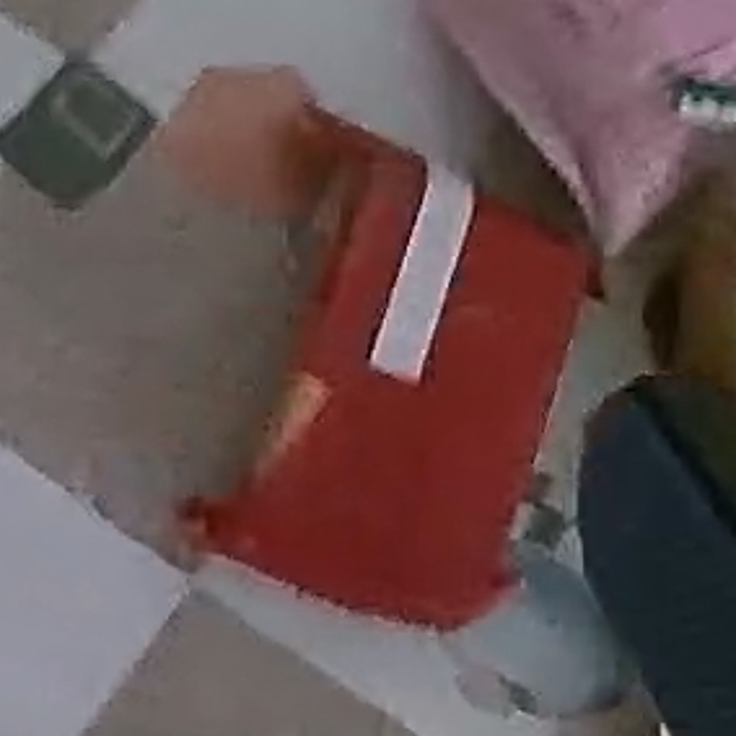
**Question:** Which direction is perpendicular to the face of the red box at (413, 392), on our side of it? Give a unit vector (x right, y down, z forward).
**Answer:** x=0.25, y=-0.19, z=-0.95

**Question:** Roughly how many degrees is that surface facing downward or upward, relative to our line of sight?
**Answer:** up by 11°

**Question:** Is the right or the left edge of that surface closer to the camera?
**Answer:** left

